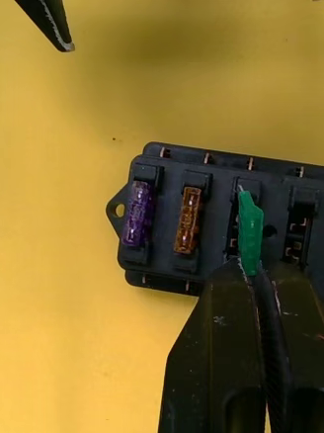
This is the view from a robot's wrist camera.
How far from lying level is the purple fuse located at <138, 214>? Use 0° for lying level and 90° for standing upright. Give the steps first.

Ends: upper <144, 181>; lower <132, 246>
Axis, lower to upper (right, down, forward): (0.18, -0.98, 0.06)
Up: (-0.19, -0.05, -0.98)
Result: 2 degrees

